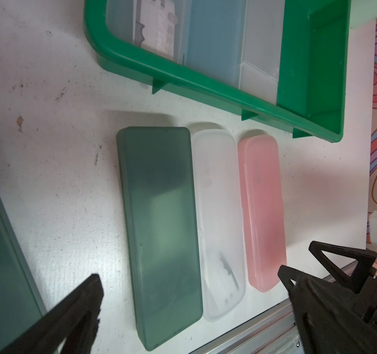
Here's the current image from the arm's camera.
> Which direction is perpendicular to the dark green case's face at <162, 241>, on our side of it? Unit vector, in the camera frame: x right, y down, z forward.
(0.52, 0.03, -0.86)
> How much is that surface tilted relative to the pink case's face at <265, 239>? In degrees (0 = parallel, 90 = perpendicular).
3°
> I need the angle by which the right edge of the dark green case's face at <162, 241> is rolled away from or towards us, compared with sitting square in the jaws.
away by 33°
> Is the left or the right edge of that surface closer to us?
left
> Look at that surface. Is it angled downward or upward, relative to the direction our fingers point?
up
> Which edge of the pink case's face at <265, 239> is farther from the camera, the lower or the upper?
lower
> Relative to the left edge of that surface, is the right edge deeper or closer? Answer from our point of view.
deeper
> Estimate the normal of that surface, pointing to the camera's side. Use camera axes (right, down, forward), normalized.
(0.51, 0.08, -0.85)
